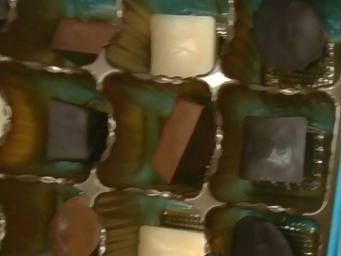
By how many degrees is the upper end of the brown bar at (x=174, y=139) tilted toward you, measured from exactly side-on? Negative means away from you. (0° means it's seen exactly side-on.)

8

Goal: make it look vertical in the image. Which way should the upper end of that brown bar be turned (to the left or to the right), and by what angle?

Turn it 22° left

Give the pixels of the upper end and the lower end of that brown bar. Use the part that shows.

(x=190, y=100) and (x=159, y=178)

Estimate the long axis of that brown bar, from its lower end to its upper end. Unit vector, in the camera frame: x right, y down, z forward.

(0.38, -0.92, -0.11)

